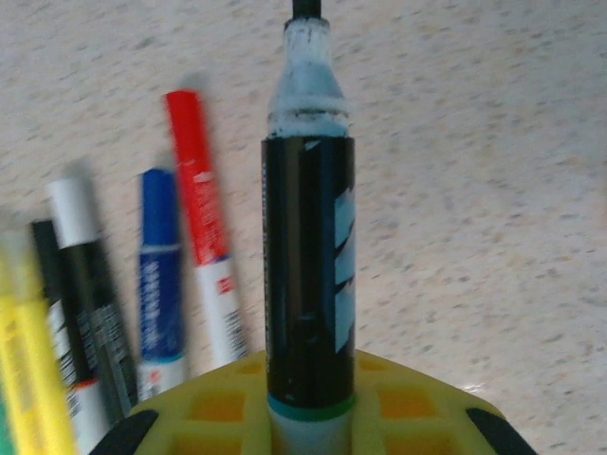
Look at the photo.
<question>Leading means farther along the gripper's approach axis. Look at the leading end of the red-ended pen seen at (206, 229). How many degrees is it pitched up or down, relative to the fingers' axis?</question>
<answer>65° up</answer>
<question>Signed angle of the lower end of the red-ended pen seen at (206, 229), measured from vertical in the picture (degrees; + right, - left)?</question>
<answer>11</answer>
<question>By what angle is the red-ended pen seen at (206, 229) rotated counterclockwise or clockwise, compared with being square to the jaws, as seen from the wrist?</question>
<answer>11° counterclockwise</answer>
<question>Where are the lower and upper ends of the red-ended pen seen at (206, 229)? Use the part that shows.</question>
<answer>(232, 363) and (180, 90)</answer>
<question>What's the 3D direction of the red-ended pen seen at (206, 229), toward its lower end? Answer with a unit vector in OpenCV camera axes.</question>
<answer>x=0.19, y=0.98, z=0.01</answer>
